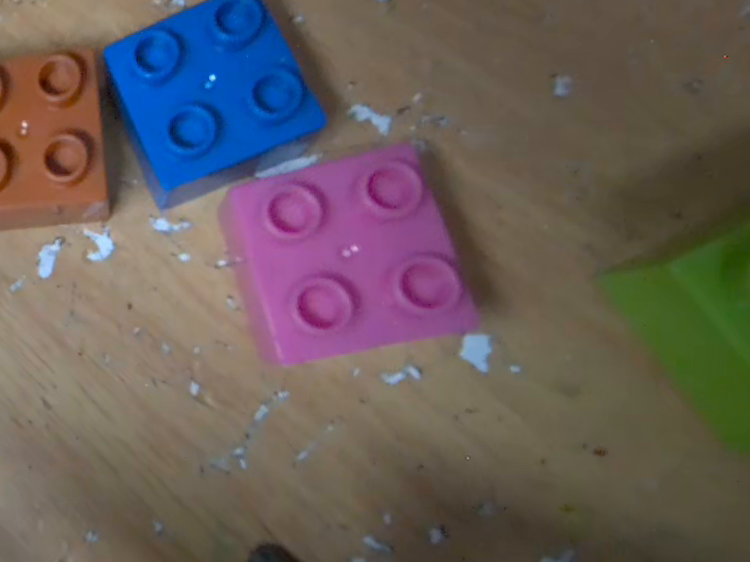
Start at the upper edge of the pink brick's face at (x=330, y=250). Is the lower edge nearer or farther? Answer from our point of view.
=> nearer
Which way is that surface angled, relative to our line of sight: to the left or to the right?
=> to the right
